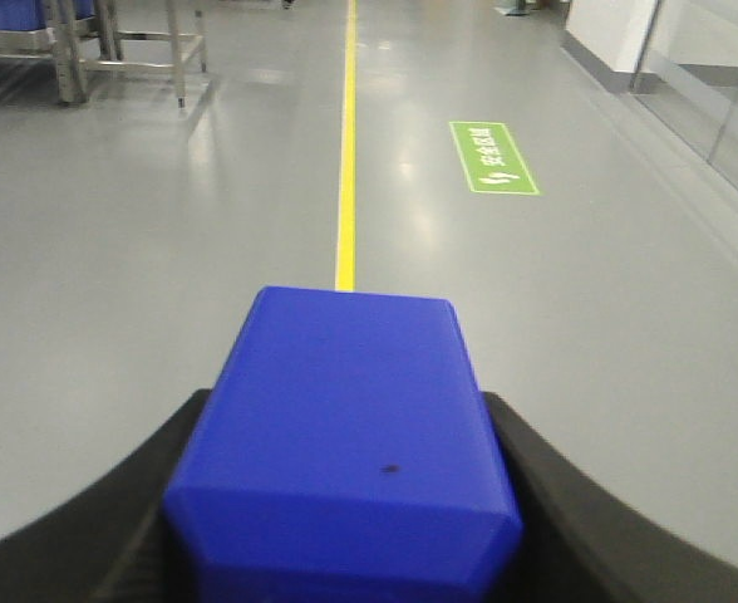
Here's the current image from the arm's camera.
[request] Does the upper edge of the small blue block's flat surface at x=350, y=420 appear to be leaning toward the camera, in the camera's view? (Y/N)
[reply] N
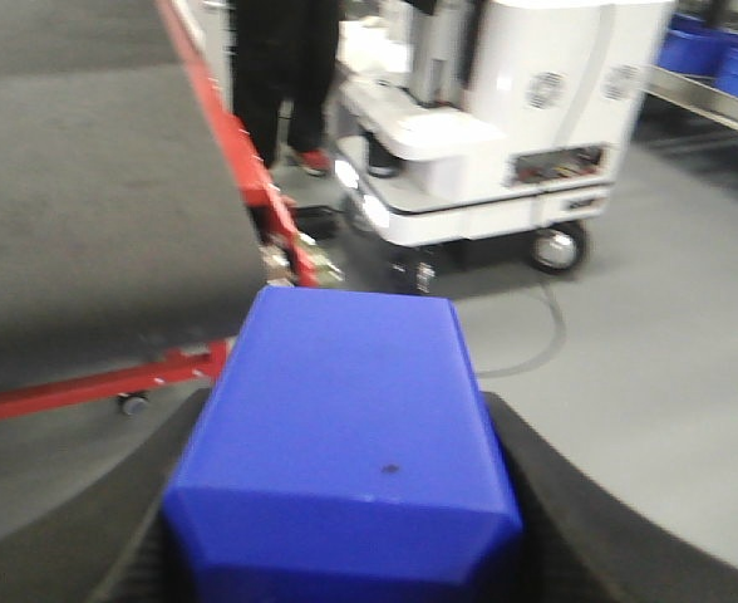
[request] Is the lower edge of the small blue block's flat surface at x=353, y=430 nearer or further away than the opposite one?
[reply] nearer
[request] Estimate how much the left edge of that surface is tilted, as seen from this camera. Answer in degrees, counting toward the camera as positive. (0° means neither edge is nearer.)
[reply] 4
